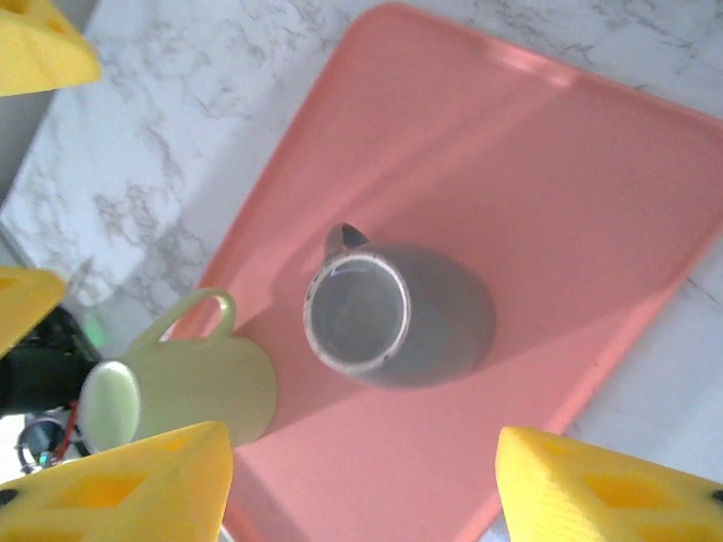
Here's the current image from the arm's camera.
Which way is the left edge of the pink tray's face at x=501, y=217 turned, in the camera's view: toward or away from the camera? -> away from the camera
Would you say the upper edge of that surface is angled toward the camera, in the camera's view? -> nope
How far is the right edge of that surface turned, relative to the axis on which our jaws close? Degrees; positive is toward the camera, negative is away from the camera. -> 26
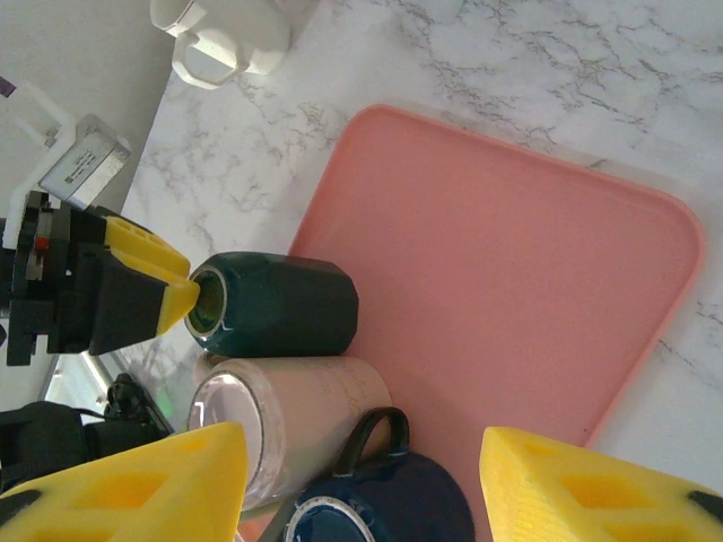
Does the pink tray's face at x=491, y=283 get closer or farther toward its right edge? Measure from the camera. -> closer
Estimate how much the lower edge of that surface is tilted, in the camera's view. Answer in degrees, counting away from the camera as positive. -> -7
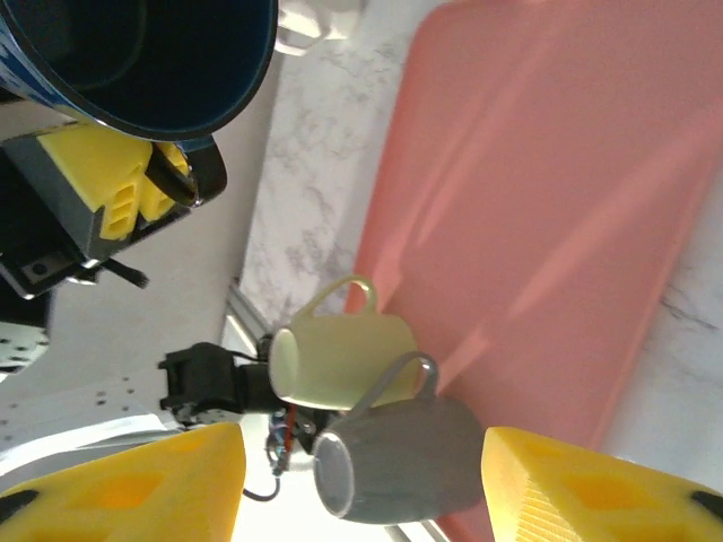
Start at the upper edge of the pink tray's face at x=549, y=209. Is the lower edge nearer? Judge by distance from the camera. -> yep
